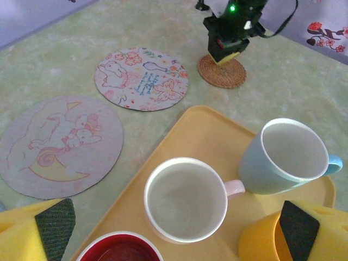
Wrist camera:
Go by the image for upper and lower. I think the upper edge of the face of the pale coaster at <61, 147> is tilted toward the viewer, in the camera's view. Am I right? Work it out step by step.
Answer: Normal (right, down, forward): [0.13, -0.53, -0.84]
Result: no
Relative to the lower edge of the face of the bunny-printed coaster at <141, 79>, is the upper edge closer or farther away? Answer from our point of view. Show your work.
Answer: Normal (right, down, forward): [0.13, -0.53, -0.84]
Result: farther away
